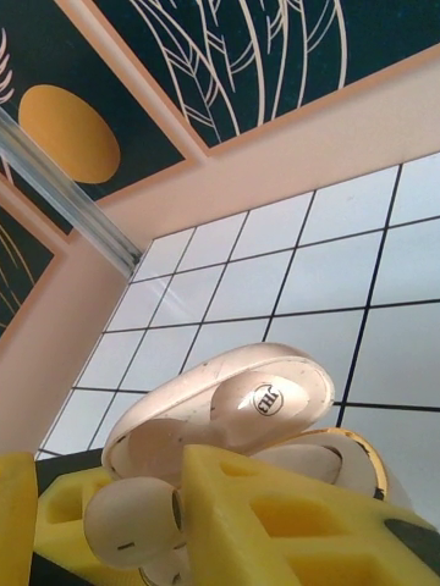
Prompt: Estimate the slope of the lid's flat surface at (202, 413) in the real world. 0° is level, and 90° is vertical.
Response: 72°.

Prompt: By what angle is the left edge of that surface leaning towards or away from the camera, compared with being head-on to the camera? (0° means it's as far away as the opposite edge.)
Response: 4° towards.

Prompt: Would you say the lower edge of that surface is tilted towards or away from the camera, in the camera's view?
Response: Away.

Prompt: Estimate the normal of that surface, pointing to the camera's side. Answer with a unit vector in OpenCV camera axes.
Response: x=0.11, y=0.26, z=-0.96

